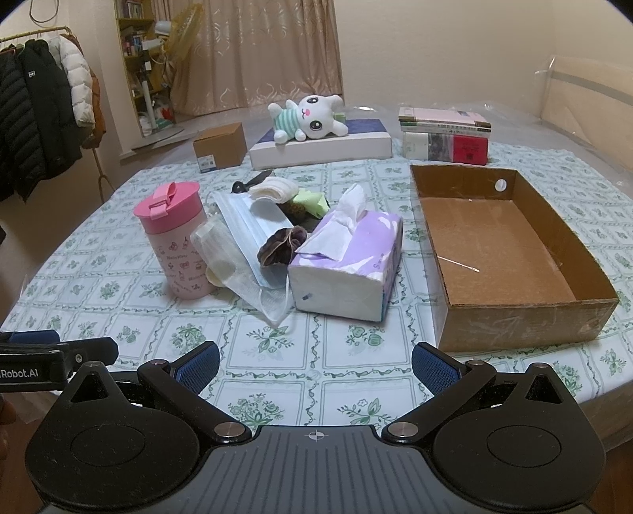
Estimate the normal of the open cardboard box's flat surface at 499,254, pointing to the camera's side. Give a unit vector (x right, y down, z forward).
[-0.14, -0.79, -0.60]

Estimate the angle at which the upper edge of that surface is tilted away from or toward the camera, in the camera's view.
away from the camera by 55 deg

